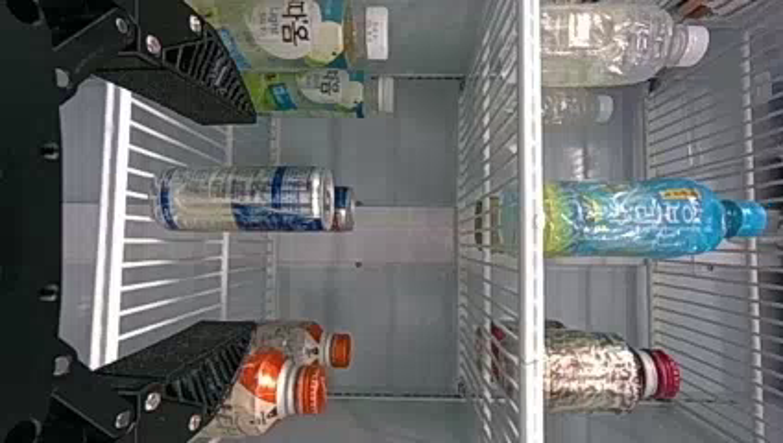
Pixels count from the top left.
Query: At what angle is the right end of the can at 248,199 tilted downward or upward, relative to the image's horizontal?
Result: up by 2°
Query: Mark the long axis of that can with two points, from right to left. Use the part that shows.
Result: 332,195 and 151,203
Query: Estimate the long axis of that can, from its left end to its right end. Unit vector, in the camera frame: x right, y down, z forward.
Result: x=1.00, y=-0.04, z=-0.05
